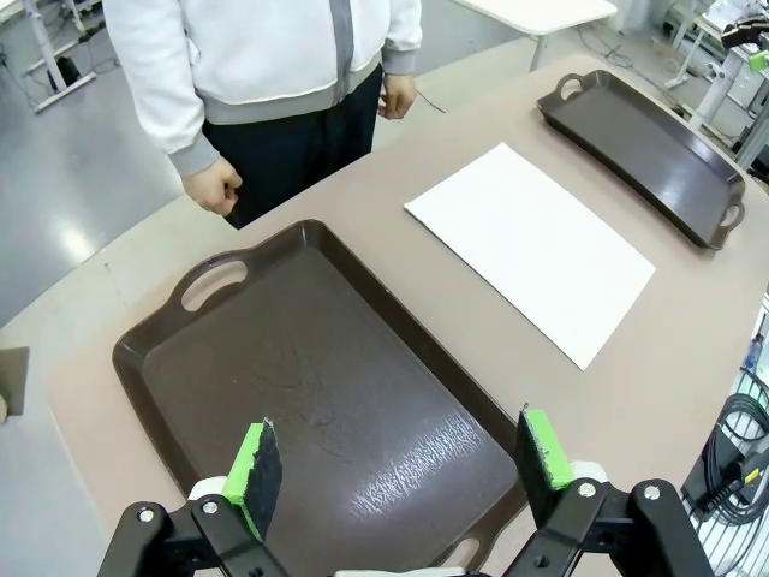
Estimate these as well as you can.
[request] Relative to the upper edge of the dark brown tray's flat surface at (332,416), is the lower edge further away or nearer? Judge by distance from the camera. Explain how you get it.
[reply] Normal (right, down, forward): (0.05, -0.49, -0.87)
Result: nearer
